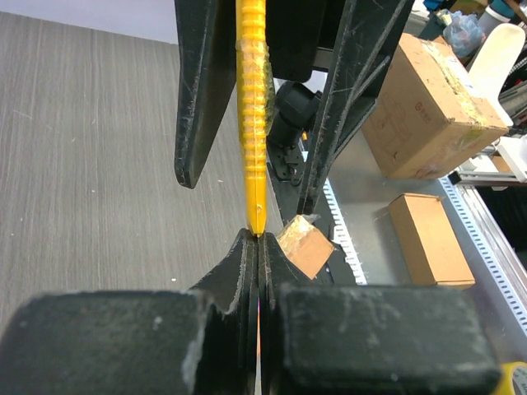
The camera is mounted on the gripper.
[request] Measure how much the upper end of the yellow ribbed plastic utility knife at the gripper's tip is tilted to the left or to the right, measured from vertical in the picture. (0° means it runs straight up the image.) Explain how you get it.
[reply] Ends: upper (249, 0); lower (256, 235)
Result: 2 deg left
